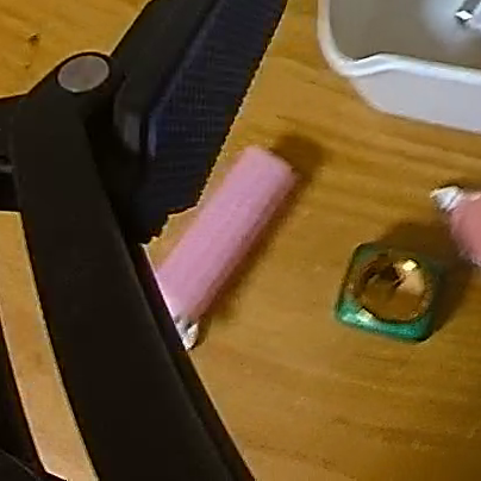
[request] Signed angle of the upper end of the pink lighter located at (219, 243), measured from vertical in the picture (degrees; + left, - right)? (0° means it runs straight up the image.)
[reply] -33
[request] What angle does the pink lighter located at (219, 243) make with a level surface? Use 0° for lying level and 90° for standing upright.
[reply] 3°.
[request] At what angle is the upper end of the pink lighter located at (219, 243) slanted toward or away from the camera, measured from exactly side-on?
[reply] 2° away from the camera.
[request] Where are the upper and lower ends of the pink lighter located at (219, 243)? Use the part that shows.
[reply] (277, 153) and (161, 331)
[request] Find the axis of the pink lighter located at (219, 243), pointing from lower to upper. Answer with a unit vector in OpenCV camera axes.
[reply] [0.53, -0.85, 0.05]
